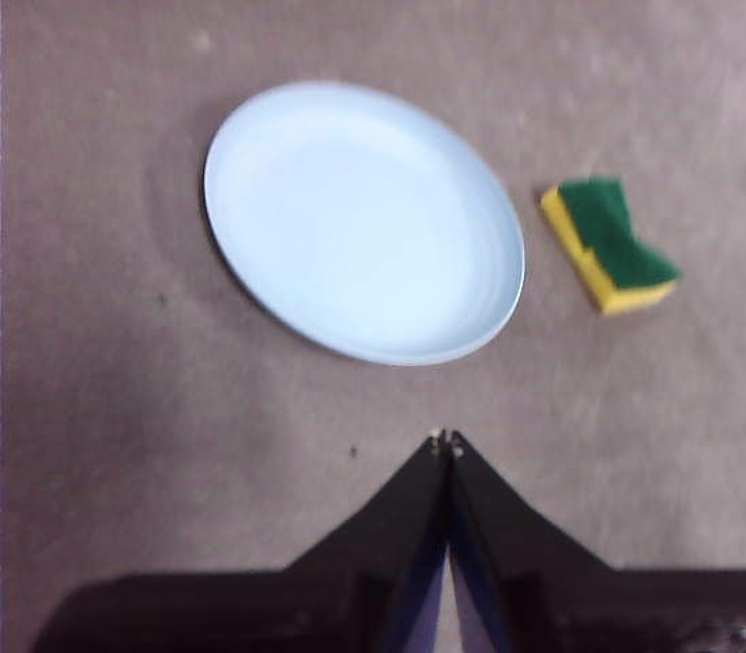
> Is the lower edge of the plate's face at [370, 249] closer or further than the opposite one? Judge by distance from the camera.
Closer
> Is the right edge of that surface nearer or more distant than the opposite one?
More distant
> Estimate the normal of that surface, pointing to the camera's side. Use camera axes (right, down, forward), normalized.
x=0.33, y=-0.44, z=-0.84
